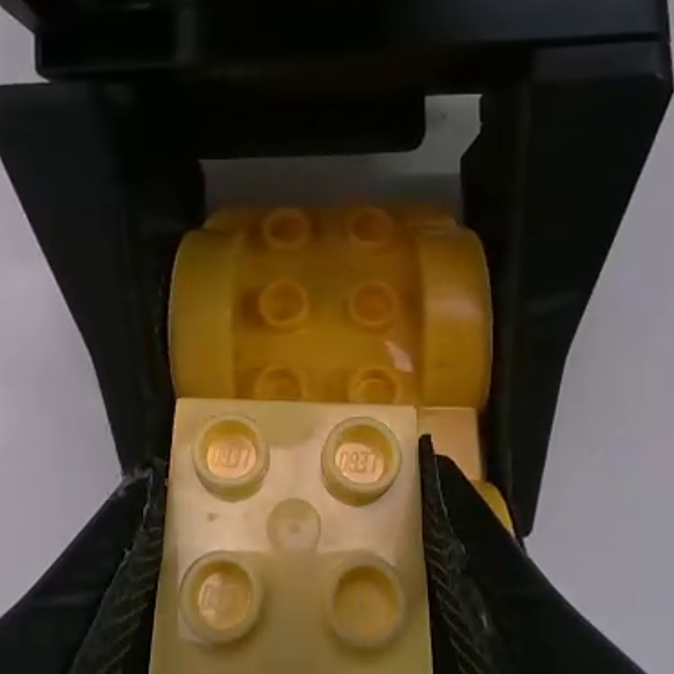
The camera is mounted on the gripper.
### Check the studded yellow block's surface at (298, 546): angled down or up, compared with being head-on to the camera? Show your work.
Normal (right, down, forward): [0.02, -0.42, -0.91]
Result: Up

